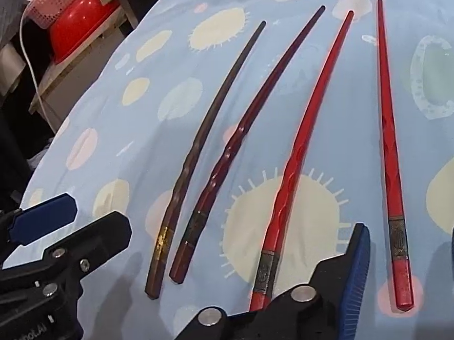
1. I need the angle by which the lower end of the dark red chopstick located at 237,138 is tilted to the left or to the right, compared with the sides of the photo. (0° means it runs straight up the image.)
28° to the left
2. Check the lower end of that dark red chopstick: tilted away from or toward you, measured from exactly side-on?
toward me
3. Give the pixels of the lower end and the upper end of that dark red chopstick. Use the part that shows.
175,282 and 324,6
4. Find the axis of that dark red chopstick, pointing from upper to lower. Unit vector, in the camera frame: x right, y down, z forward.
[-0.44, 0.83, -0.35]
